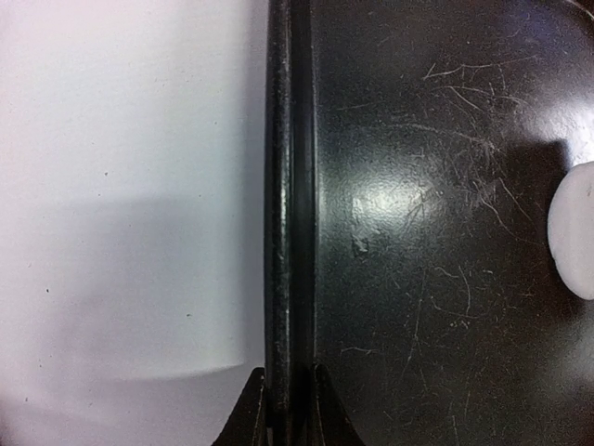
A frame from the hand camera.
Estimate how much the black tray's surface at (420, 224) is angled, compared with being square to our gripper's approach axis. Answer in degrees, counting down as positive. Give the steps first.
Normal (right, down, forward): [0.01, -0.02, -1.00]
Fingers: [-0.02, -0.44, 0.90]
Result: -27
